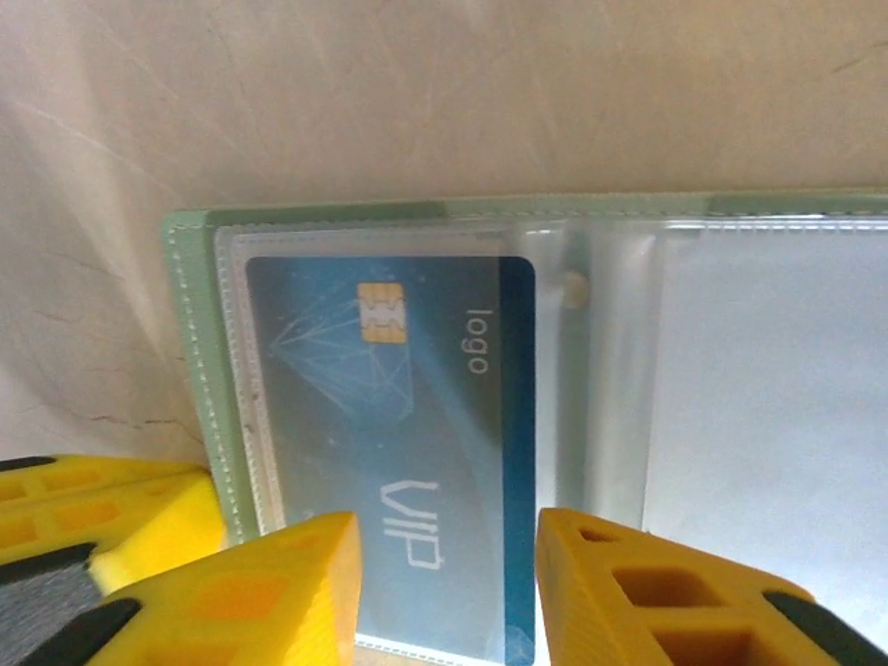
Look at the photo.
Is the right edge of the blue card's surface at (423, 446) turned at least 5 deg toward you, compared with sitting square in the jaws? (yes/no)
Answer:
yes
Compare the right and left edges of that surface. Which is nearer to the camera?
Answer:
right
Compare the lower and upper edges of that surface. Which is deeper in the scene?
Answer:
lower
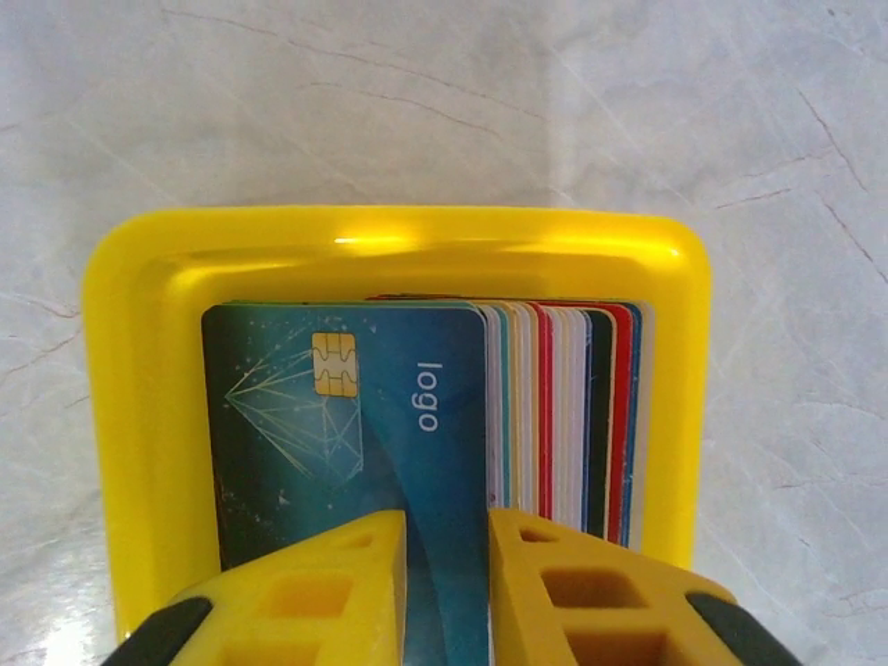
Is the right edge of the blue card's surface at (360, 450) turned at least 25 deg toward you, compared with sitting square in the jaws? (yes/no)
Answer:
no
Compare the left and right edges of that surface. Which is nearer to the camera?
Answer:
right
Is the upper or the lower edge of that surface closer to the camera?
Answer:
upper
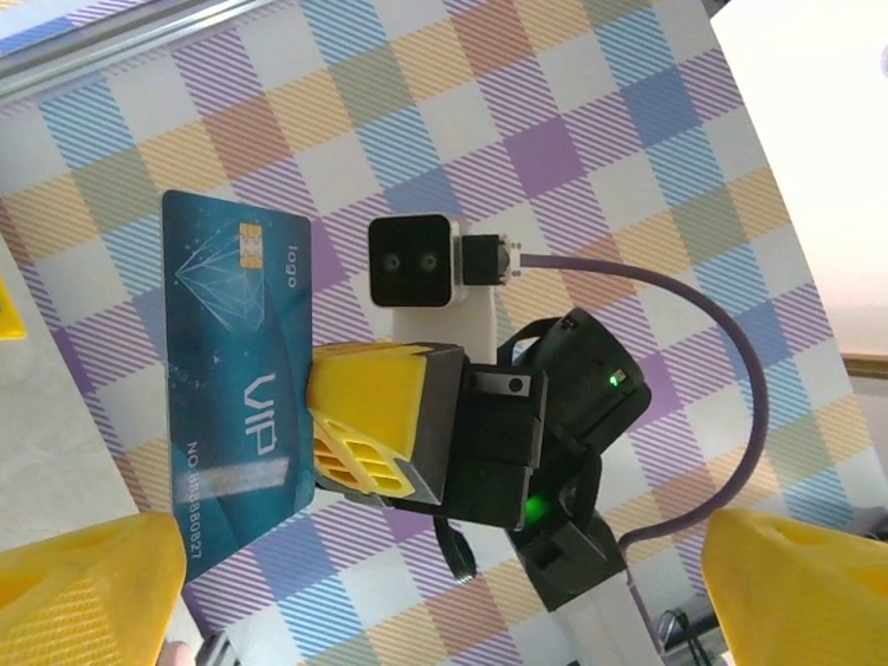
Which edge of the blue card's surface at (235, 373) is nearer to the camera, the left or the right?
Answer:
left
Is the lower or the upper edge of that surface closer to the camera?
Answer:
upper
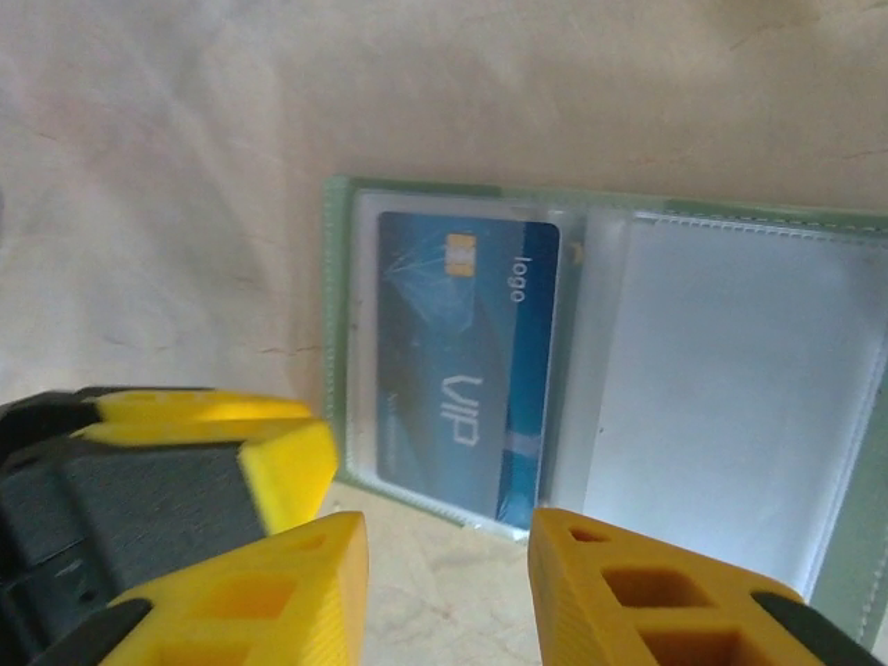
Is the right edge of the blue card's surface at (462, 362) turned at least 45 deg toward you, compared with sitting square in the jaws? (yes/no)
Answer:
no
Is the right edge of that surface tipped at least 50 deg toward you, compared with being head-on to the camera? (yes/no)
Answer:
no
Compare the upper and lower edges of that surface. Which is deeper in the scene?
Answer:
lower
